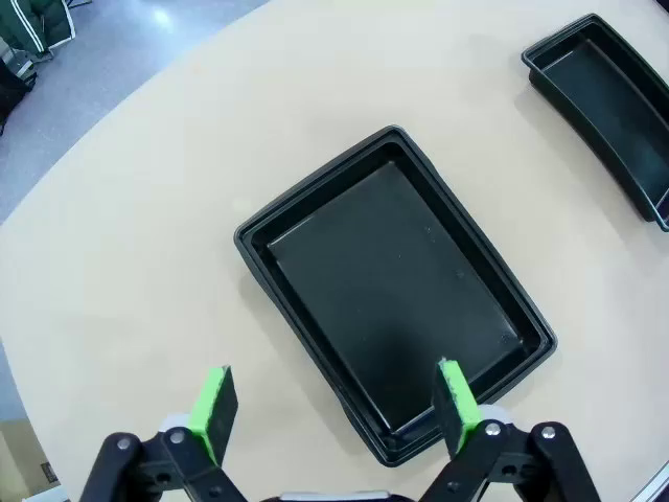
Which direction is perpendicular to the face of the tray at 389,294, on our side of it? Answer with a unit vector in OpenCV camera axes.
[-0.12, -0.18, -0.98]
